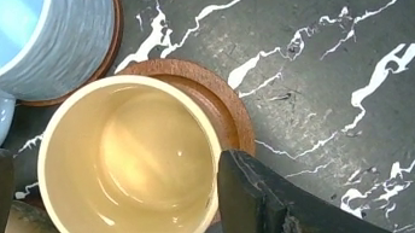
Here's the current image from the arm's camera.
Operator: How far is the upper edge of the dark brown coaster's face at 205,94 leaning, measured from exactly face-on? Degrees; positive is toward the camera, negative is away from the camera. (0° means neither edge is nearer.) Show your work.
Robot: Normal (right, down, forward): (-0.07, 0.00, -1.00)
Result: -2
